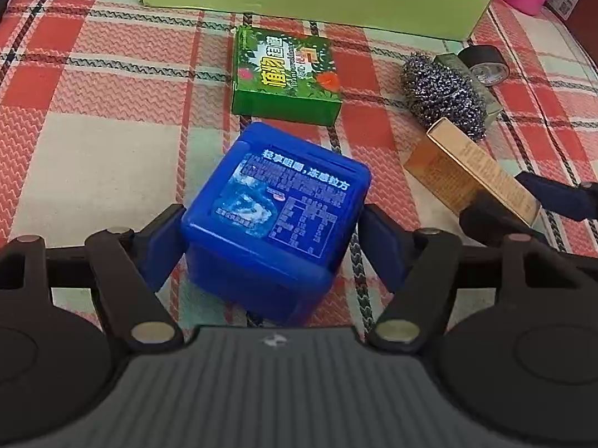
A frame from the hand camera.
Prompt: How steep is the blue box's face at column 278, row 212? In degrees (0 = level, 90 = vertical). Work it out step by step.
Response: Normal (right, down, forward): [0.16, -0.44, -0.88]
Up: [0.25, -0.43, -0.87]
Result: 5°

